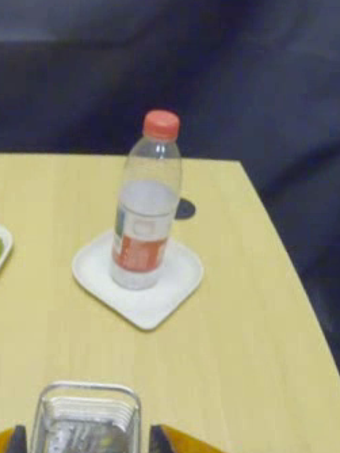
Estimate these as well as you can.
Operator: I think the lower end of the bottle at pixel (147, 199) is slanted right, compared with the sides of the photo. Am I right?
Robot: No.
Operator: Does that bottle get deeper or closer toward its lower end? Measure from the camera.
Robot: Deeper.
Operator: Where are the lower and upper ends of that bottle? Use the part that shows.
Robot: (127, 288) and (165, 110)
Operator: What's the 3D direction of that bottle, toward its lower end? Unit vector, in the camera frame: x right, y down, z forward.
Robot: [-0.19, 0.83, 0.53]
